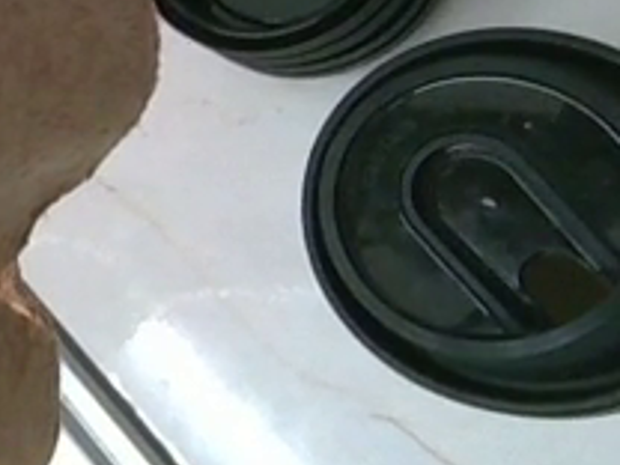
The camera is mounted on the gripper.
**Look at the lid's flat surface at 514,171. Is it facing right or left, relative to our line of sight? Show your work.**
Normal (right, down, forward): x=-0.39, y=-0.11, z=-0.91
Result: Left

